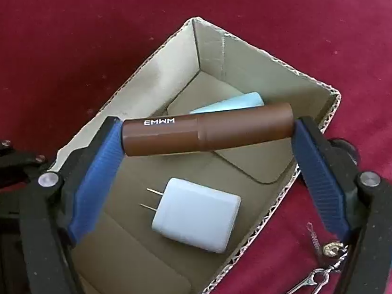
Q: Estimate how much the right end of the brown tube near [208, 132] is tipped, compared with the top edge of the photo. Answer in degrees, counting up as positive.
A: 6
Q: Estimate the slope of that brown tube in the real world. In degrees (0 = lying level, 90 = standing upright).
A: 2°
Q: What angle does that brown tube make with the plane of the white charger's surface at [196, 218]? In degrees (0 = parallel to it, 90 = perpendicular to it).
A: 3°
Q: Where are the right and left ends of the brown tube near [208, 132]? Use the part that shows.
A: [293, 120] and [122, 138]
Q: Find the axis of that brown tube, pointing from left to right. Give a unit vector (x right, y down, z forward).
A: (0.99, -0.10, -0.04)
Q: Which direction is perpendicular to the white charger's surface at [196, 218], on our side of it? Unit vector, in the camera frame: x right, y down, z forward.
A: (-0.11, -0.31, -0.94)
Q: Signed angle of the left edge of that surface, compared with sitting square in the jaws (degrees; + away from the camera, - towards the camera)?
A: 4
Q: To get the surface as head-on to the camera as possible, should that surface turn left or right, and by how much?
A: turn it right by 6°
